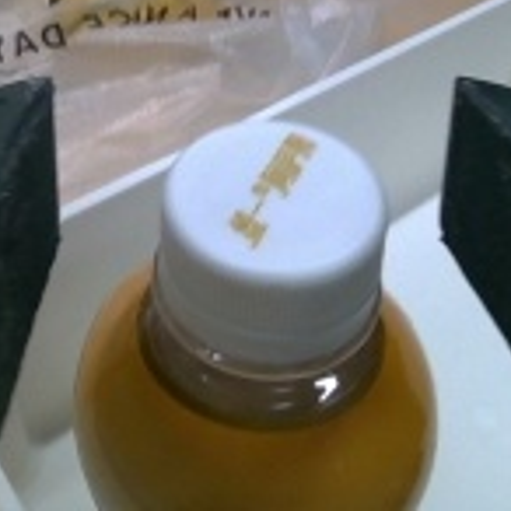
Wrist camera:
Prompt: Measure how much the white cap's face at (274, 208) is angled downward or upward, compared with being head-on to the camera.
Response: 37 degrees up

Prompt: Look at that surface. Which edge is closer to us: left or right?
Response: Left

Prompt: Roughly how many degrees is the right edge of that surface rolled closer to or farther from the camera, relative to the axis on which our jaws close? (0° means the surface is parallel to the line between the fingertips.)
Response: 2 degrees farther

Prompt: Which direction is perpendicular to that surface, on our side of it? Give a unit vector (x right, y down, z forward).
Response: x=0.13, y=-0.54, z=-0.83

